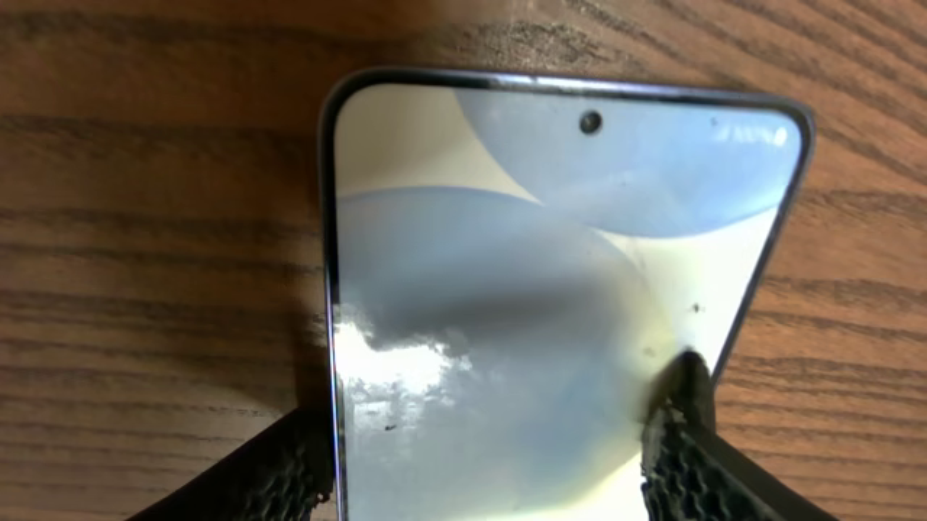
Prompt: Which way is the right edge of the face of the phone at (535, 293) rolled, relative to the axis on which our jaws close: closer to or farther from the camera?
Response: farther

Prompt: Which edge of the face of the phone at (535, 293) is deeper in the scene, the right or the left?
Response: the right edge

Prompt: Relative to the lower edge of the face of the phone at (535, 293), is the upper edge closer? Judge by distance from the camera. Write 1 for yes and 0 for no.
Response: 1

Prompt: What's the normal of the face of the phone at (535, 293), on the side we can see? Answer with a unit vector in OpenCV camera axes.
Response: [0.14, 0.40, -0.91]

